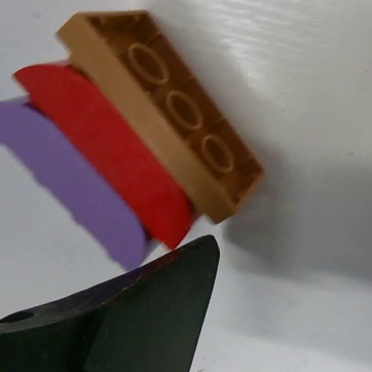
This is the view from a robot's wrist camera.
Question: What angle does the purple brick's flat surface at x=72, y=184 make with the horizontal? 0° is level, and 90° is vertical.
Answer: 2 deg.

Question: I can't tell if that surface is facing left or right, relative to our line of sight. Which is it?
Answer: Left.

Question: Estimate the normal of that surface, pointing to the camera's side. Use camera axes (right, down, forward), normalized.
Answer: [-0.45, 0.40, -0.80]

